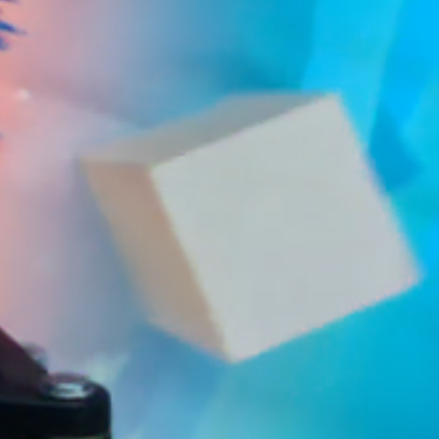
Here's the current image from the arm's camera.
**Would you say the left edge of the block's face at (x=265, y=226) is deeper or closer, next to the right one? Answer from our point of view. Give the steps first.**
Normal (right, down, forward): x=0.42, y=0.08, z=-0.91
Result: closer

